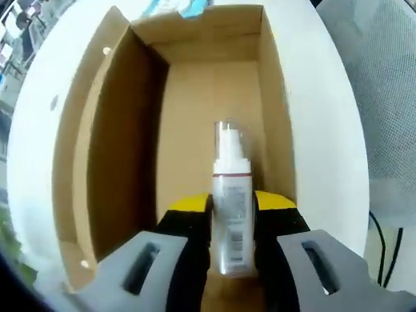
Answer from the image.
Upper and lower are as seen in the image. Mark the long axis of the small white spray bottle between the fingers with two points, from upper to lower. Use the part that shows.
<230, 119> and <235, 276>
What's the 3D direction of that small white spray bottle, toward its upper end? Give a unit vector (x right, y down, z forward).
(0.03, -0.95, 0.31)
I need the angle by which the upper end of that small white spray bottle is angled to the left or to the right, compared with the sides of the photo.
To the left by 2°.
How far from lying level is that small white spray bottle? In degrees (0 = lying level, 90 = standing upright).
11°.
